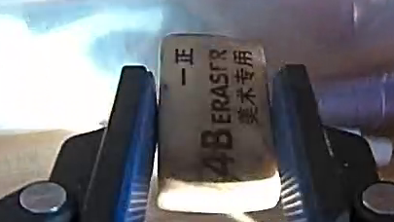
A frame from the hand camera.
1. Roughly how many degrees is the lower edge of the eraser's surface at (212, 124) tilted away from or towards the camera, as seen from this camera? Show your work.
Normal (right, down, forward): x=-0.04, y=-0.51, z=-0.86
Result: towards the camera by 29°
